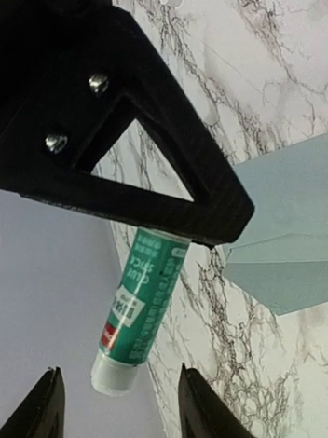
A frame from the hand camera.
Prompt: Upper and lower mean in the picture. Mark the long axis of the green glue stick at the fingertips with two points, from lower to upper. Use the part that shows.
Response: (x=108, y=395) and (x=162, y=231)

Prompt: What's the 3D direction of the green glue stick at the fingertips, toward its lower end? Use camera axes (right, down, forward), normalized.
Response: x=-0.29, y=0.96, z=0.04

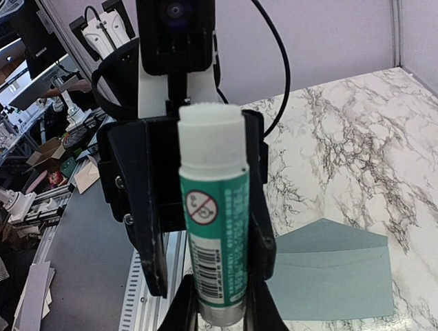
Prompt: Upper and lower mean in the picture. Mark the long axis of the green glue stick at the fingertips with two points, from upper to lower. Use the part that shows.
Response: (x=210, y=103) and (x=221, y=326)

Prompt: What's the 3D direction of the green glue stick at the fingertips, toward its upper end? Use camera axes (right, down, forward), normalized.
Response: x=-0.04, y=-0.95, z=-0.31

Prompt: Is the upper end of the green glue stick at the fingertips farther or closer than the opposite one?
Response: Closer.

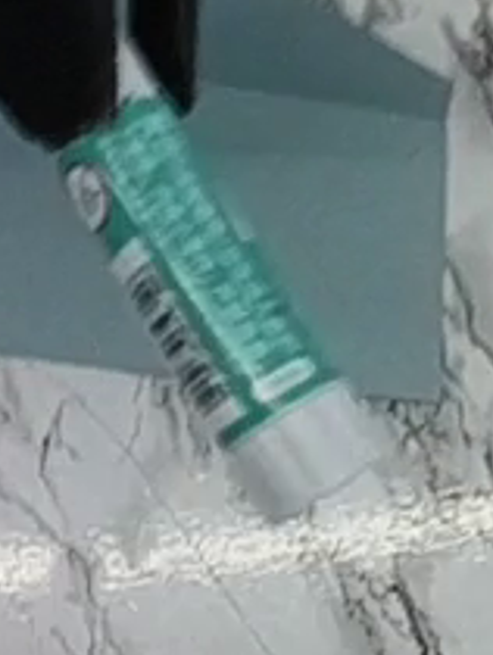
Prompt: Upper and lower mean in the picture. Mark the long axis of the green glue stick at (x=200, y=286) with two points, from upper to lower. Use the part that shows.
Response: (x=78, y=72) and (x=329, y=494)

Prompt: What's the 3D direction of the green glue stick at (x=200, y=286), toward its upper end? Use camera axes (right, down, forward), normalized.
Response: x=-0.52, y=-0.85, z=0.12

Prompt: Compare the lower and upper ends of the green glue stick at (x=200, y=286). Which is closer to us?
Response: The lower end.

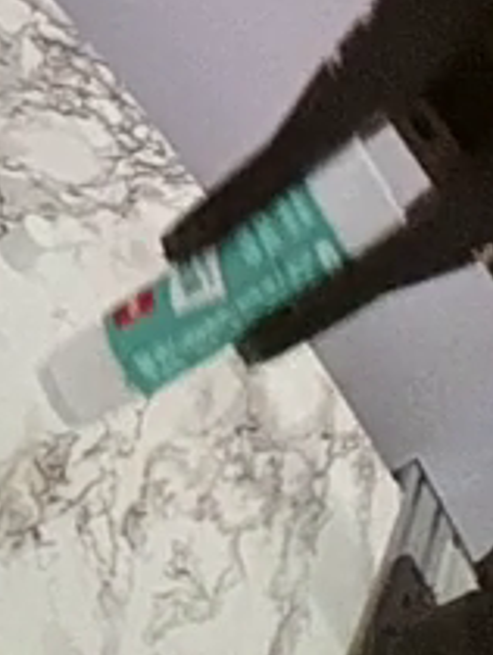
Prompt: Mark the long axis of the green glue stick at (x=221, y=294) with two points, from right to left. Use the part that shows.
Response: (x=382, y=174) and (x=53, y=403)

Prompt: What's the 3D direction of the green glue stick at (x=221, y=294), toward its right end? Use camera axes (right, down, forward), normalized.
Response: x=0.84, y=-0.52, z=-0.13

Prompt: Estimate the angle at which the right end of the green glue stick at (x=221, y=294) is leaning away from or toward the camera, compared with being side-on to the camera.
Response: 8° toward the camera.

